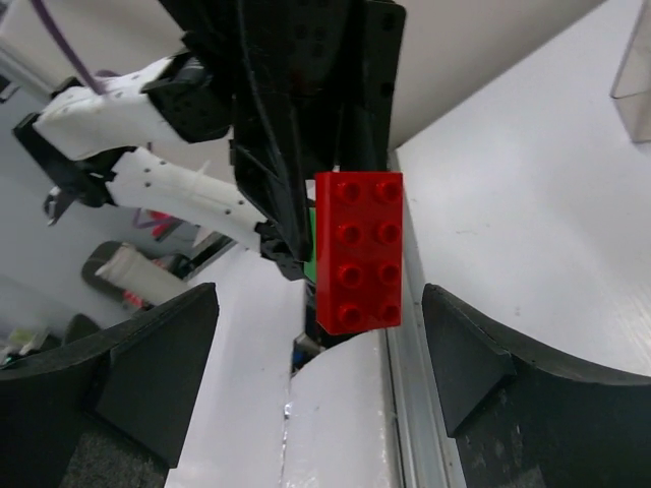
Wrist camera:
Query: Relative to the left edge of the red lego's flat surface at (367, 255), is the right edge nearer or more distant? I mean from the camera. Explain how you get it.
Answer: Normal (right, down, forward): (0.17, 0.11, -0.98)
Result: More distant
